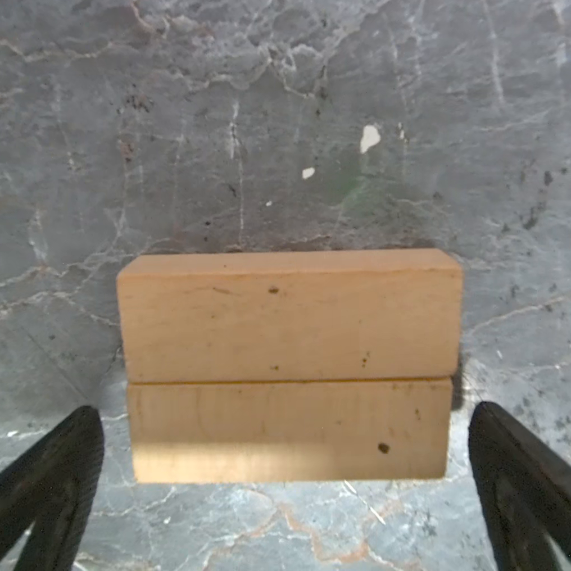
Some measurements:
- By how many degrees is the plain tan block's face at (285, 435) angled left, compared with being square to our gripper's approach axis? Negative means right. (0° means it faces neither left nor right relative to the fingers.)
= 1
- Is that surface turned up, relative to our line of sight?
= No
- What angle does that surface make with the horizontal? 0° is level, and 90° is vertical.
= 1 deg
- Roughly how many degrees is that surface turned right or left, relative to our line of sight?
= 0 deg
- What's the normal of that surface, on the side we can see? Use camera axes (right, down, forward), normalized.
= [-0.01, 0.36, -0.93]
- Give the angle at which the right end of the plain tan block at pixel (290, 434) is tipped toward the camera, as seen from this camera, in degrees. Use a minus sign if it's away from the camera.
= 0
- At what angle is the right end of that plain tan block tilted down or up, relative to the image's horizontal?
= Up by 1 deg
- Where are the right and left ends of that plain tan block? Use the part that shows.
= (460, 431) and (120, 436)
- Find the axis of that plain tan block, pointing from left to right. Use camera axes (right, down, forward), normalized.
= [1.00, -0.02, -0.01]
